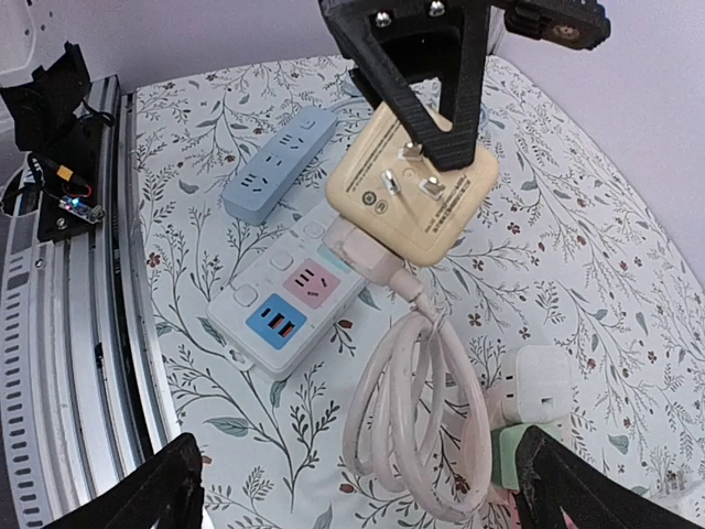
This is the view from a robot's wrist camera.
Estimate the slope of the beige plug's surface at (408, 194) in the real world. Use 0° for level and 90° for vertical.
43 deg
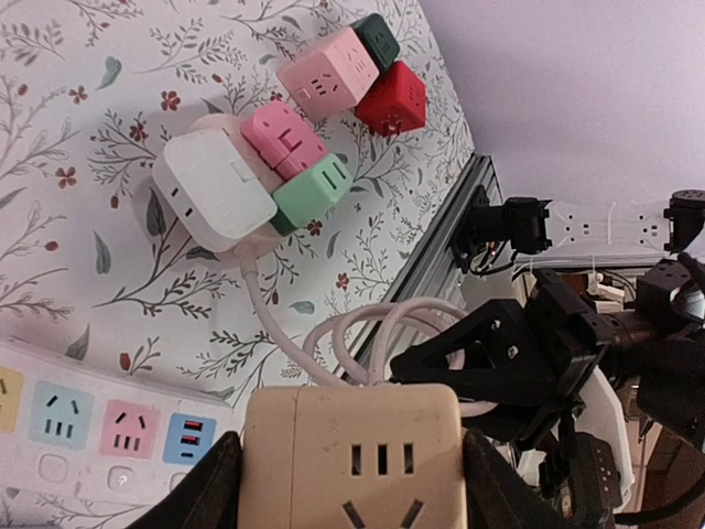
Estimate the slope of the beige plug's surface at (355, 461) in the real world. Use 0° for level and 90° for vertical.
55 deg
